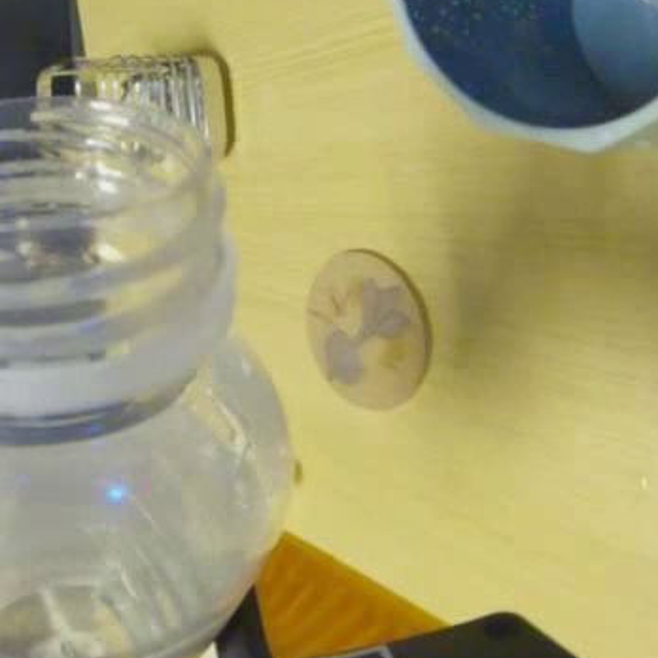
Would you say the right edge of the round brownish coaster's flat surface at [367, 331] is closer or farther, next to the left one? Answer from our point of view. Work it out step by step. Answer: Normal (right, down, forward): x=-0.77, y=0.18, z=-0.61
Result: Closer.
